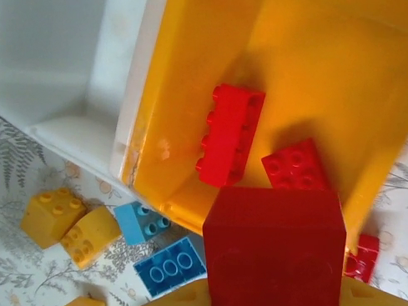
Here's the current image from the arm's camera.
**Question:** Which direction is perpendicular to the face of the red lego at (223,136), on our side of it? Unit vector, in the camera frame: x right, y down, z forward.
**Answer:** [-0.45, 0.18, -0.87]

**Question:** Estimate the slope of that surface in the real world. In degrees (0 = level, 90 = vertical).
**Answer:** 3 degrees.

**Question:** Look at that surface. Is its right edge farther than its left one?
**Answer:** No.

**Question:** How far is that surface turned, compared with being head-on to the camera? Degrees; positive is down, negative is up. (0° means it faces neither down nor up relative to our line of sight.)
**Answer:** 8

